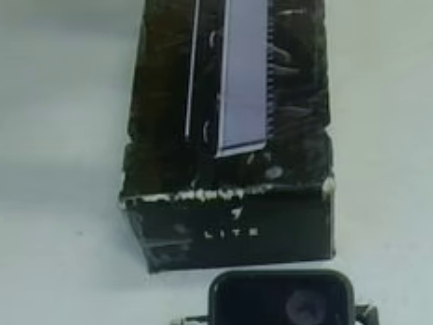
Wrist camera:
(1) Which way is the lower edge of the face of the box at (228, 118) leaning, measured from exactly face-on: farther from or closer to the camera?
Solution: closer
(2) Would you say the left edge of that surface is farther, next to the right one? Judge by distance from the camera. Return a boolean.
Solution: true
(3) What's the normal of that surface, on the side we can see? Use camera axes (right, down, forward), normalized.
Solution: [-0.17, -0.77, -0.62]
